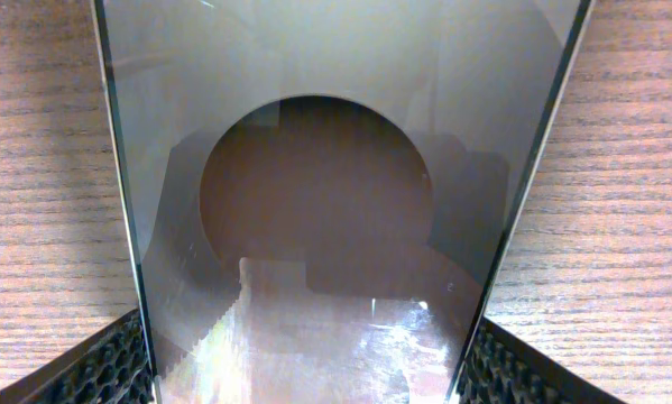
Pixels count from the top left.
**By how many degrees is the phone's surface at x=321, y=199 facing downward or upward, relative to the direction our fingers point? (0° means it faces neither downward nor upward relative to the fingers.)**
up by 4°

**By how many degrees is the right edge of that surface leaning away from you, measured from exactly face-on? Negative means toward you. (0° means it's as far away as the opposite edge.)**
1

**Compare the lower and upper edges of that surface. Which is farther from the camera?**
lower

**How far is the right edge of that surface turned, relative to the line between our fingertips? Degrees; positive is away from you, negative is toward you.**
0

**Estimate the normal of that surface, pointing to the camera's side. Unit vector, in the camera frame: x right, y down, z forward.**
(0.05, 0.37, -0.93)

